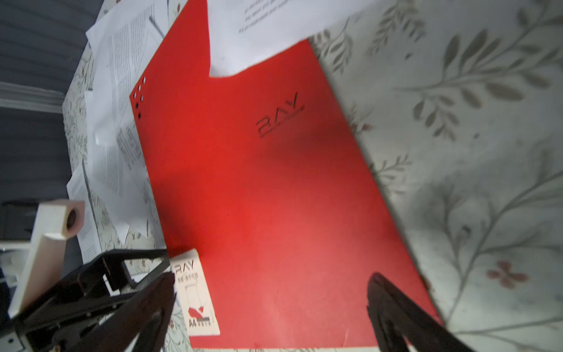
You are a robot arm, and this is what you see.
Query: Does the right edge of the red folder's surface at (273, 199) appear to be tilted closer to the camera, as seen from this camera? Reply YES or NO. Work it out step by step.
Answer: Normal (right, down, forward): (-0.49, 0.07, -0.87)
Result: YES
